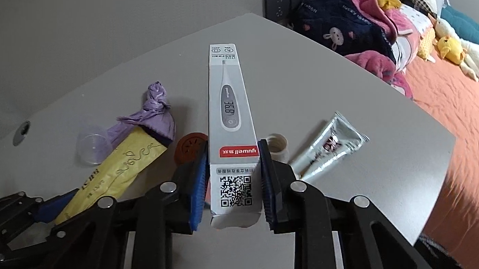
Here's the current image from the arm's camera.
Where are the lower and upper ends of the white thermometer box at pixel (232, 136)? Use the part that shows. (241, 227) and (223, 44)
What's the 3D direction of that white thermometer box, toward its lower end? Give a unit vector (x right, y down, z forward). [0.10, 0.77, -0.63]
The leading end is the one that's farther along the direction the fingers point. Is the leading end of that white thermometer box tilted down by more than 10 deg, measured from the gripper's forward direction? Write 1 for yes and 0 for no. 0
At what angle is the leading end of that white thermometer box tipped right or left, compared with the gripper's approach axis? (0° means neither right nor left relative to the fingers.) left by 5 deg
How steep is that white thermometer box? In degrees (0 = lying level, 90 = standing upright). 3 deg
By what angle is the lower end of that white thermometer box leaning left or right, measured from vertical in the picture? right by 5 deg
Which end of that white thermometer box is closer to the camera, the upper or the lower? lower
